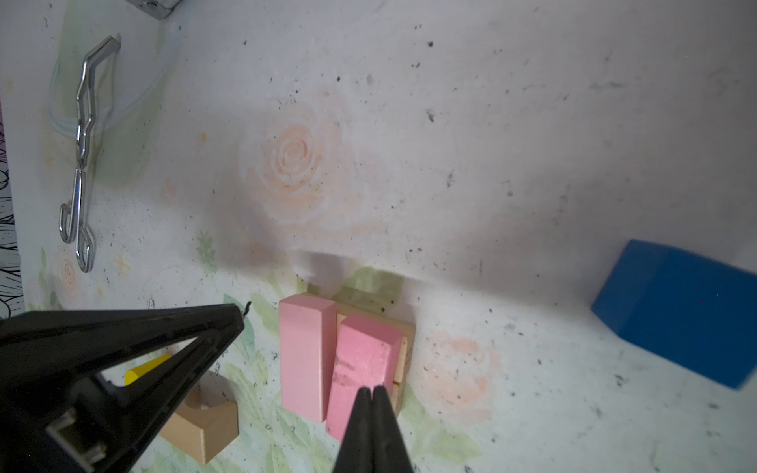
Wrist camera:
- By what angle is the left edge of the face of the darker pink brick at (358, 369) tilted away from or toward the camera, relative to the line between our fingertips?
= 26 degrees away from the camera.
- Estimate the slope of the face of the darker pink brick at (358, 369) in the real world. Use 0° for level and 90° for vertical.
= 1 degree.
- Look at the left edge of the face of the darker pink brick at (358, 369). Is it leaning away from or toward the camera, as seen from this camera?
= Away from the camera.
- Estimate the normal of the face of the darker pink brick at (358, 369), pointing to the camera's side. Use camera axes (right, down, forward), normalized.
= x=-0.41, y=0.06, z=-0.91
